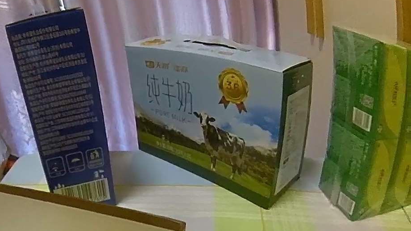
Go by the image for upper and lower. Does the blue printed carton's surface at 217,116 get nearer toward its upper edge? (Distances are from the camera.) Yes
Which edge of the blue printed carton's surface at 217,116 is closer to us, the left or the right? The right edge
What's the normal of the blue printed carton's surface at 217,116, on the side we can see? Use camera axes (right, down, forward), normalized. (-0.57, 0.28, -0.77)
